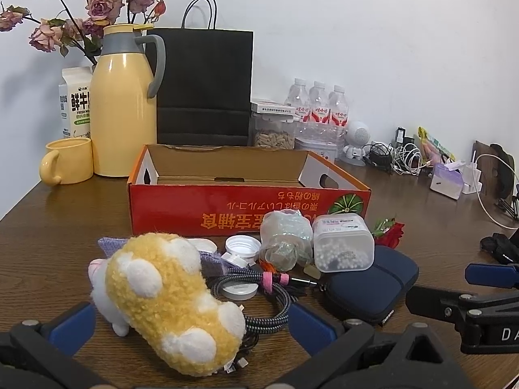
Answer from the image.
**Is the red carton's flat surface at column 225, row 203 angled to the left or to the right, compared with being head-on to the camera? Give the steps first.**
Normal (right, down, forward): [0.25, 0.40, -0.88]
Result: Right.

